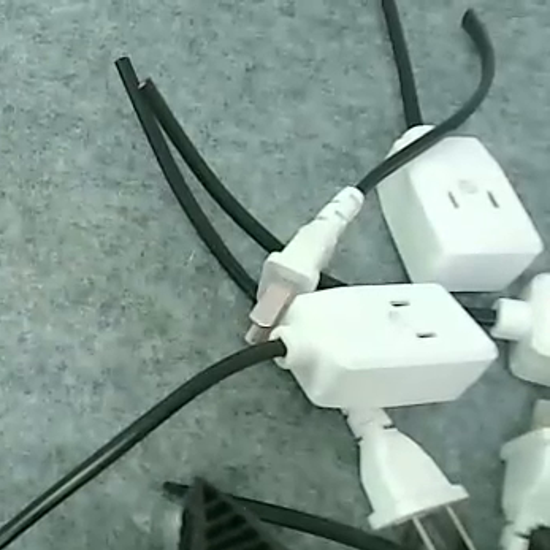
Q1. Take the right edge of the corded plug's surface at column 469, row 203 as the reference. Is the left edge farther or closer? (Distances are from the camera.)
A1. Closer

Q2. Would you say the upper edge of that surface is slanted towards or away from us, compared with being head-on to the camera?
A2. Away

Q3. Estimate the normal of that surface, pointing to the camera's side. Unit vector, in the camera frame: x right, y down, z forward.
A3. [0.26, -0.58, -0.77]

